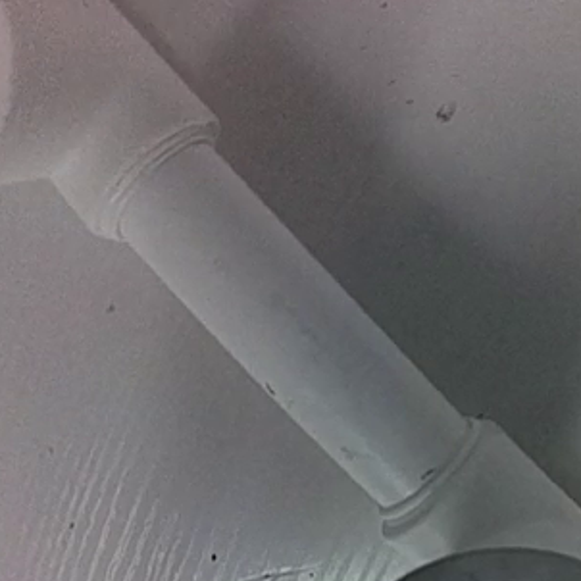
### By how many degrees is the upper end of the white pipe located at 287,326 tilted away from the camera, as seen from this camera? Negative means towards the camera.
3

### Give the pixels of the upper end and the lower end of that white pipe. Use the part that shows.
147,172 and 432,477

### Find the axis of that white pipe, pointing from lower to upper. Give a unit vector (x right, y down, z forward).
(-0.68, -0.73, 0.09)

